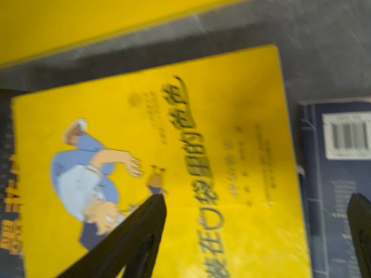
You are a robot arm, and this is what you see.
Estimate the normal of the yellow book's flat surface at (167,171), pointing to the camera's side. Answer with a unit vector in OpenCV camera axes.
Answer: [-0.48, 0.14, -0.86]
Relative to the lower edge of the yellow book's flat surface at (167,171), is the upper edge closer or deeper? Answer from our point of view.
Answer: closer
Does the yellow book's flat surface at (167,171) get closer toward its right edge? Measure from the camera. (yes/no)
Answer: yes
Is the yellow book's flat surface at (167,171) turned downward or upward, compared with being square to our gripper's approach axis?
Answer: up
